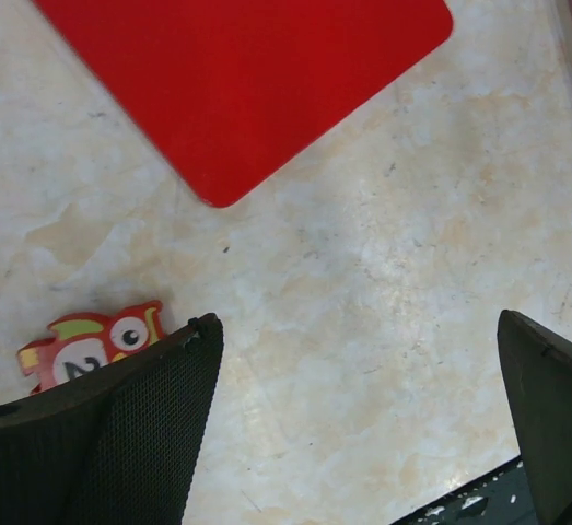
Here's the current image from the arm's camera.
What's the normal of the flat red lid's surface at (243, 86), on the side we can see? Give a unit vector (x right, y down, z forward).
x=0.17, y=0.05, z=-0.98
